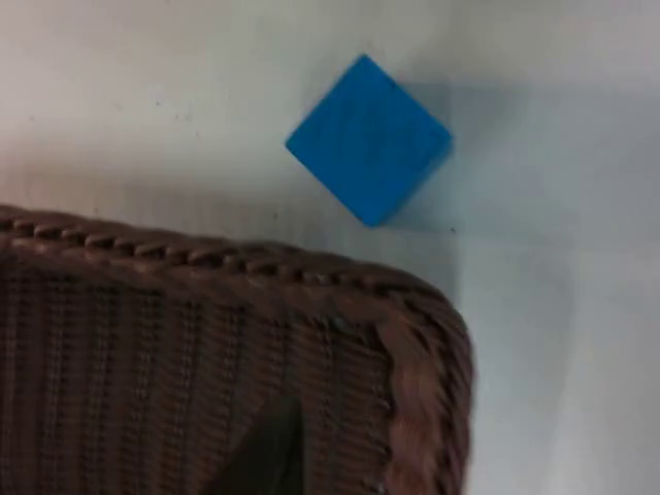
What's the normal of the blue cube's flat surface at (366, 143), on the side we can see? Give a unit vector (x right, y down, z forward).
[-0.20, 0.01, -0.98]
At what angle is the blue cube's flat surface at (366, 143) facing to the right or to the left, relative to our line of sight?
8 degrees to the left
